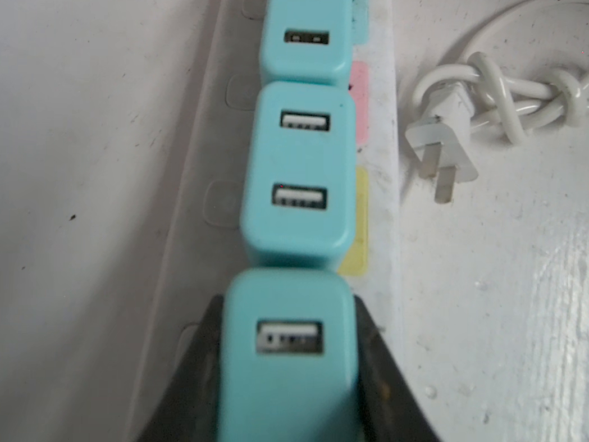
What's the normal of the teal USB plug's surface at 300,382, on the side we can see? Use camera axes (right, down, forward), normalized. x=0.02, y=-0.15, z=-0.99
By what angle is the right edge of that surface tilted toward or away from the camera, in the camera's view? 2 degrees away
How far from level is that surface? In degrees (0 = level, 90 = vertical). 3 degrees
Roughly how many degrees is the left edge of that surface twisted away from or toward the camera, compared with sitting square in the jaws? 1 degree away
